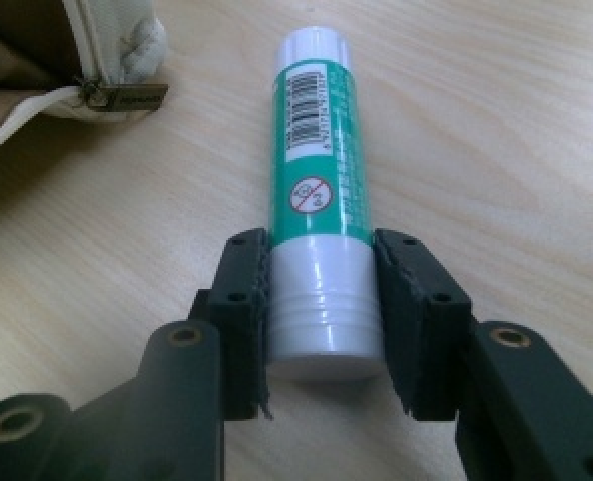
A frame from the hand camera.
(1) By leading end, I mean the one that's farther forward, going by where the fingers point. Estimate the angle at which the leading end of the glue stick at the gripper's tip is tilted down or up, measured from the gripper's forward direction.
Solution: 44° up
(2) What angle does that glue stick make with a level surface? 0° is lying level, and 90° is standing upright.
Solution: 1°
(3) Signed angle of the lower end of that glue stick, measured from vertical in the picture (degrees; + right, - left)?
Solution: 1
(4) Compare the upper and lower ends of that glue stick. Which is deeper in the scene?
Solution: the upper end
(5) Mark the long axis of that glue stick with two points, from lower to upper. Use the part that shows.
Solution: <323, 379> and <316, 26>
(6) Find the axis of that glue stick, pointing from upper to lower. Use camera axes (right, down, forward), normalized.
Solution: (-0.01, 0.88, -0.47)
